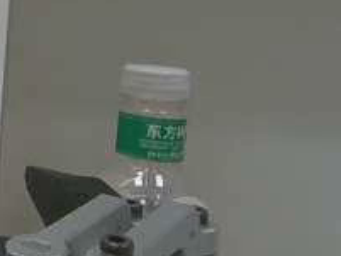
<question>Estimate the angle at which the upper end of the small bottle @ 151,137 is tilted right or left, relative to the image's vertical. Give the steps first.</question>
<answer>Ends: upper 156,65; lower 145,211
Result: right by 4°</answer>
